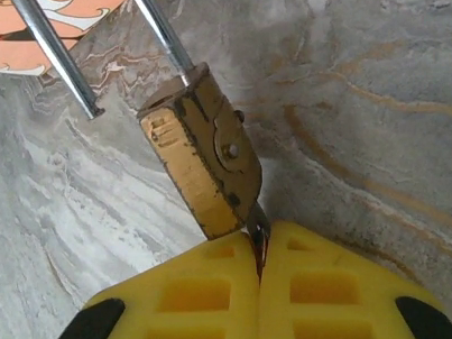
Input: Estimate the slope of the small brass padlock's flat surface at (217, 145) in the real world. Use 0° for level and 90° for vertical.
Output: 79 deg
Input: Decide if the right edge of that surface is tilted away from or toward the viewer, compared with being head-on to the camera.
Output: away
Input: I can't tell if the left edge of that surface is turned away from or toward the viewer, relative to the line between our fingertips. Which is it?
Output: toward
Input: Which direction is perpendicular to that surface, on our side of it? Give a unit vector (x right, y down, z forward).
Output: [0.80, -0.23, -0.56]
